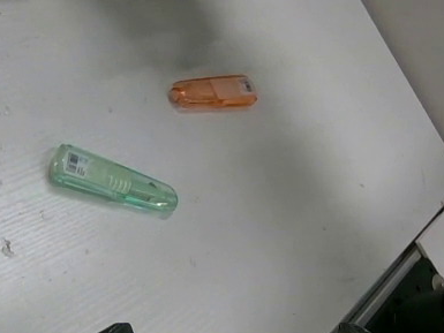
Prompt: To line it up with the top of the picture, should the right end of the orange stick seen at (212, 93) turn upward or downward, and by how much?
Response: turn it down by 3°

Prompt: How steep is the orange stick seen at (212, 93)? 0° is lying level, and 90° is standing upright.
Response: 5°

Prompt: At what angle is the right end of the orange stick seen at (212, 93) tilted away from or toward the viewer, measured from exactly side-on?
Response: away by 35°

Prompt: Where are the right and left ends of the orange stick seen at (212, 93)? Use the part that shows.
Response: (256, 91) and (168, 96)

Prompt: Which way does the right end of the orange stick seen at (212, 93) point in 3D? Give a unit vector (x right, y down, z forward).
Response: (0.81, -0.13, 0.57)

